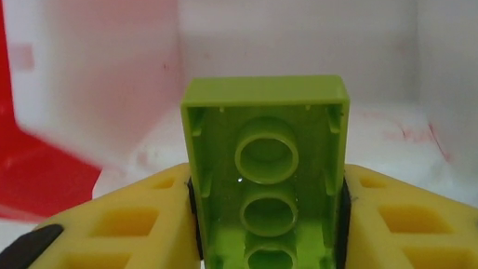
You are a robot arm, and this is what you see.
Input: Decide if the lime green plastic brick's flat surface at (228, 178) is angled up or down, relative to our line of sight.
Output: down
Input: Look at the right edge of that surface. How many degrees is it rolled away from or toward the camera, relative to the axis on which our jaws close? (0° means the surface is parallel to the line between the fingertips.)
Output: 2 degrees toward
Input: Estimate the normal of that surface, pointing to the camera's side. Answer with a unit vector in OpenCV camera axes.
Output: (-0.10, 0.47, -0.88)
